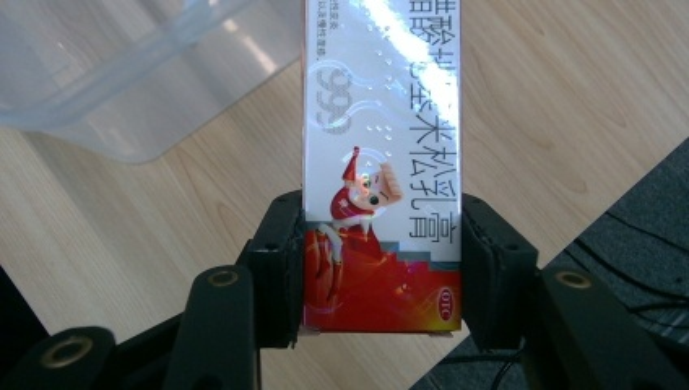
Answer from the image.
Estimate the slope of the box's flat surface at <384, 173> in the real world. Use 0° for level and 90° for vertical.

8°.

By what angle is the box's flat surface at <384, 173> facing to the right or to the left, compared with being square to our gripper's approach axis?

To the left by 3°.

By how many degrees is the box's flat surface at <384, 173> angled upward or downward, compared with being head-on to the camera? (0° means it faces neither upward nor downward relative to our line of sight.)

Upward by 7°.

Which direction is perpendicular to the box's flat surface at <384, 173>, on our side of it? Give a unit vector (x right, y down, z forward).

[-0.04, -0.06, -1.00]

